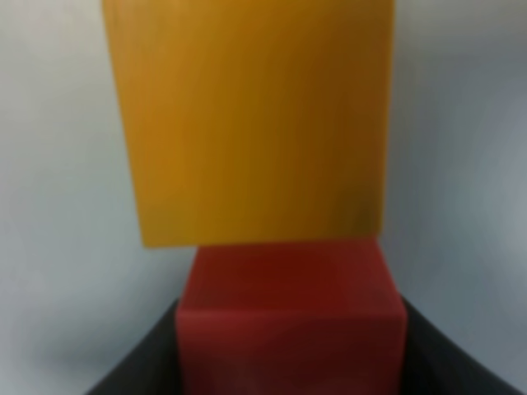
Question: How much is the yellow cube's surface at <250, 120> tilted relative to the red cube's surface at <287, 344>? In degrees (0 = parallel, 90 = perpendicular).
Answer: 6 degrees.

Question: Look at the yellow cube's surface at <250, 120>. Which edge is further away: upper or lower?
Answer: The lower edge.

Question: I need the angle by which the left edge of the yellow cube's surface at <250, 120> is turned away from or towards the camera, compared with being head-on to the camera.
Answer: 2 degrees towards the camera.

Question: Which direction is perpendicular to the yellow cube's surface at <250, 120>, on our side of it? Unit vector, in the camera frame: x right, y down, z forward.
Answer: [0.06, 0.34, -0.94]

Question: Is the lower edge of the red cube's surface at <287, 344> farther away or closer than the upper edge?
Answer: Farther away.

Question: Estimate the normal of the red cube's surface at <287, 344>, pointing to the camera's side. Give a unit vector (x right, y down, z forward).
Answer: [-0.03, 0.32, -0.95]

